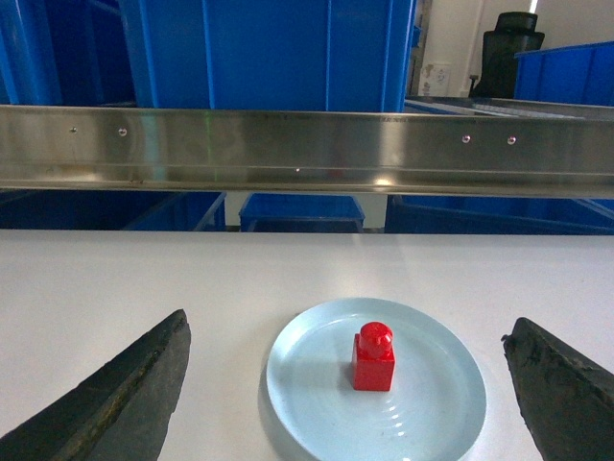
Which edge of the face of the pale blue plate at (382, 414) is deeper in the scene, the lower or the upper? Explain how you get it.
Normal (right, down, forward): [0.00, -0.87, -0.49]
Result: Upper.
